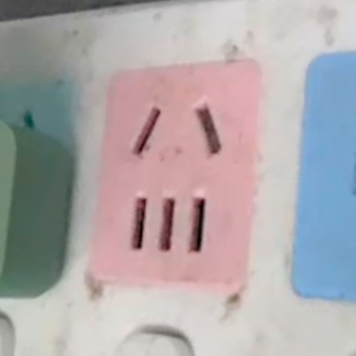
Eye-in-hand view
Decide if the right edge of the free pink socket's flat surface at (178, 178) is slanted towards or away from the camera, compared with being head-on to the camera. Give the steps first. Normal (right, down, forward): (-0.67, -0.15, -0.73)
Result: towards the camera
